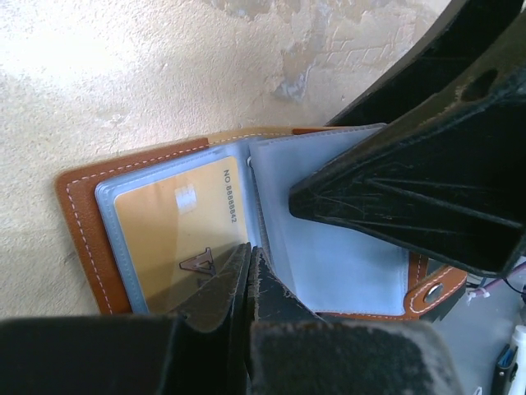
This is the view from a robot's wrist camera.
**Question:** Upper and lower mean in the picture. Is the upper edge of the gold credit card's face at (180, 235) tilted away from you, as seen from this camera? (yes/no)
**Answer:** no

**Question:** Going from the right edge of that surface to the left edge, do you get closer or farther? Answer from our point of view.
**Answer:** closer

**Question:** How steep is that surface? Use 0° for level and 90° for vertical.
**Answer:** 5°

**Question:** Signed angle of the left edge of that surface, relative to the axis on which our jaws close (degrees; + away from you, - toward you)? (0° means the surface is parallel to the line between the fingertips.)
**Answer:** -43

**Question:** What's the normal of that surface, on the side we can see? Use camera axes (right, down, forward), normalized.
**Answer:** (0.68, 0.18, -0.71)

